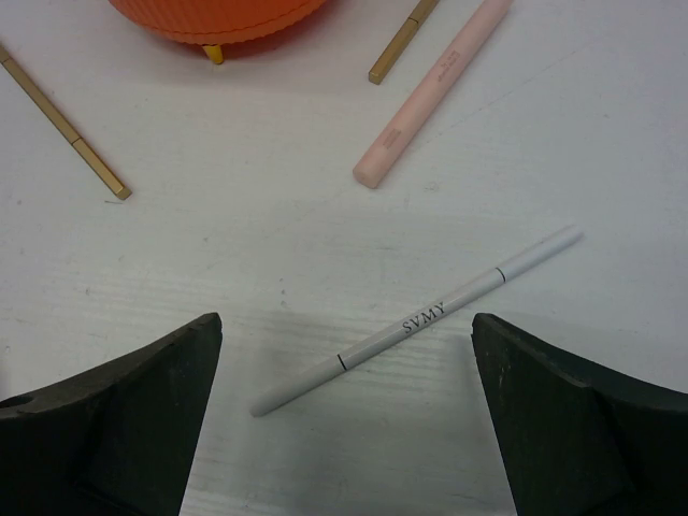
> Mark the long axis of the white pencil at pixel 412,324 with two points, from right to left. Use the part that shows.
580,231 and 250,412
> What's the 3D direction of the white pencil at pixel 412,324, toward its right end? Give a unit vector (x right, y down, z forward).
x=0.88, y=-0.46, z=0.08
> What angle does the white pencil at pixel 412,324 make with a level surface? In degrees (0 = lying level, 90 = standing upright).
0°
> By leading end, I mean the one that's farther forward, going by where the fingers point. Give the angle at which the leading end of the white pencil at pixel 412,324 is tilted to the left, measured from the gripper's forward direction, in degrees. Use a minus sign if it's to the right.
-66
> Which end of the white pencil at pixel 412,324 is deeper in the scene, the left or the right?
right
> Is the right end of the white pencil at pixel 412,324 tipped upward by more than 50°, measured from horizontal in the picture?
no
